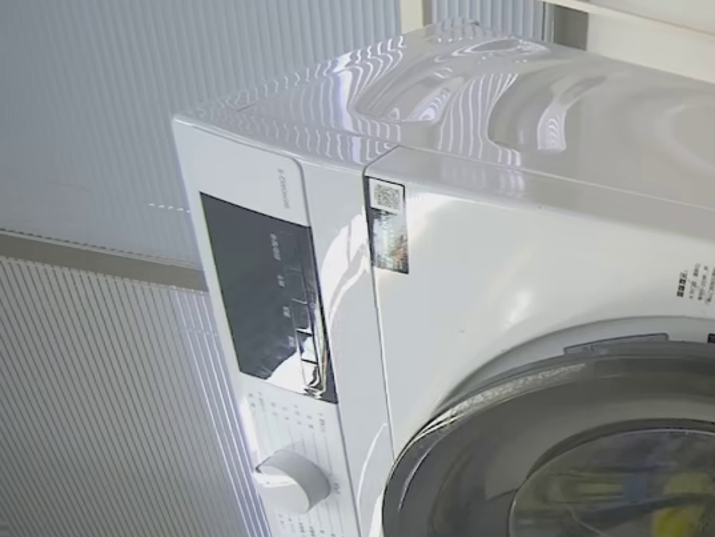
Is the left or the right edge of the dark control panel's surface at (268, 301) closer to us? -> right
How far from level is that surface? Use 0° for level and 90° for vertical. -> 82°
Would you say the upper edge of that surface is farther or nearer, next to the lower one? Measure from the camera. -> nearer
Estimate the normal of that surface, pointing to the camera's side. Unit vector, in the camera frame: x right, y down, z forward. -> x=-0.59, y=0.44, z=-0.68
